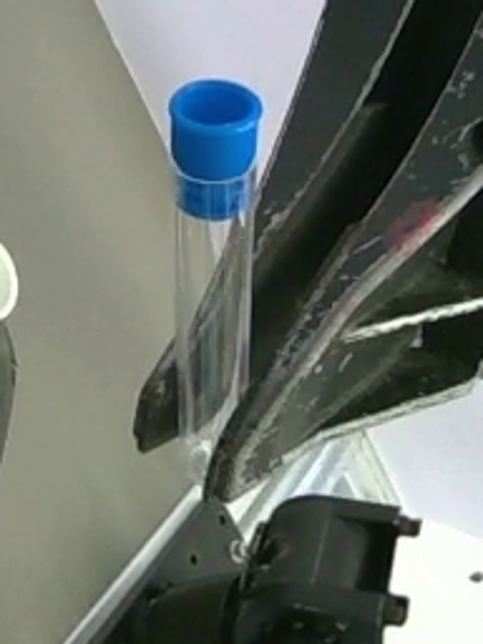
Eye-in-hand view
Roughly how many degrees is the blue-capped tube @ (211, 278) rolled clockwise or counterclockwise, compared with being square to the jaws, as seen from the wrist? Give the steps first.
Ends: upper (217, 81); lower (205, 479)
Axis, lower to upper (right, down, forward): (0.04, -0.71, -0.70)
Fingers: (0.02, -0.83, 0.56)
Result: Clockwise by 4°.

